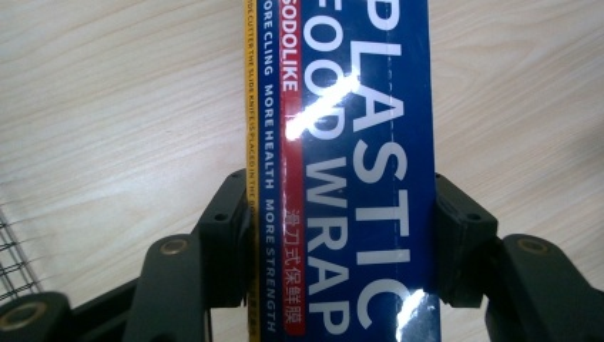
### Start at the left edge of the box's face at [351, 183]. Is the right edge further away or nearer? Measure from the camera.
further away

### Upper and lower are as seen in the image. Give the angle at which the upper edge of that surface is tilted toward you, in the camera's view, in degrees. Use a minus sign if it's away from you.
-3

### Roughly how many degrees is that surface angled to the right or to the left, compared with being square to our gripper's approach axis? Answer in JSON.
{"direction": "right", "degrees": 7}

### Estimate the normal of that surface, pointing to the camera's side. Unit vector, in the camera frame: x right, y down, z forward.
x=0.11, y=-0.08, z=-0.99

